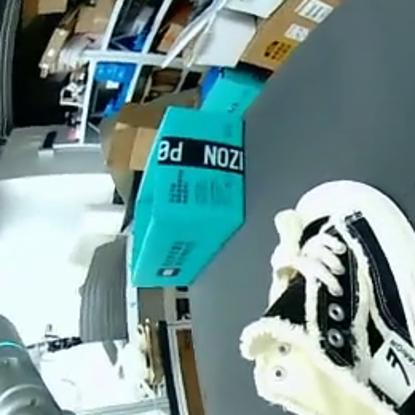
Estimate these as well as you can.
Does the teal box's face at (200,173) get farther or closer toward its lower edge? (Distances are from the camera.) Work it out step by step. Normal (right, down, forward): [0.31, -0.45, -0.84]
Result: closer
